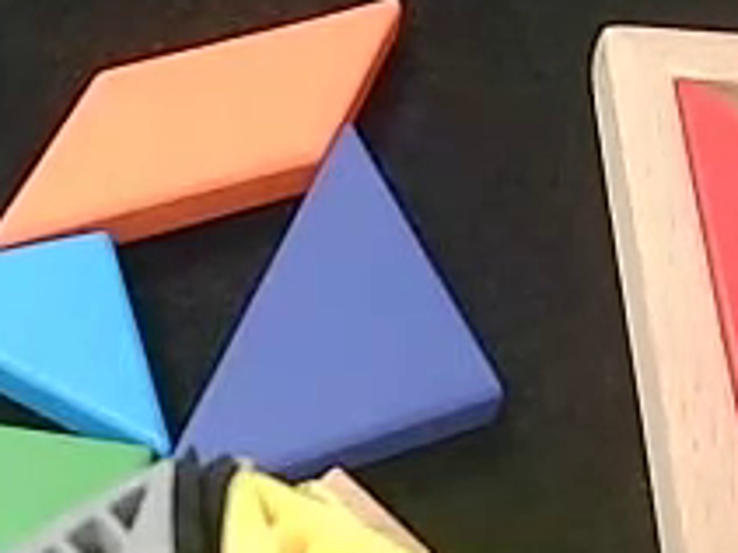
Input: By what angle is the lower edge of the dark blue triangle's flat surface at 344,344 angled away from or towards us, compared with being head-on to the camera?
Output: Towards us by 31°.
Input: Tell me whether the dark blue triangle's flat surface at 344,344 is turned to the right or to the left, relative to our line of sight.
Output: To the right.
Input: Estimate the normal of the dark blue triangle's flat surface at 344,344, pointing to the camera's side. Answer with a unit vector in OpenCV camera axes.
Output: [0.13, -0.54, -0.83]
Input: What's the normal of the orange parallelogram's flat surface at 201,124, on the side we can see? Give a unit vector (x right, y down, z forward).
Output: [0.09, -0.61, -0.79]
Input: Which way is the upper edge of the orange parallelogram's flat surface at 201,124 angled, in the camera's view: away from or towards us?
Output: Away from us.
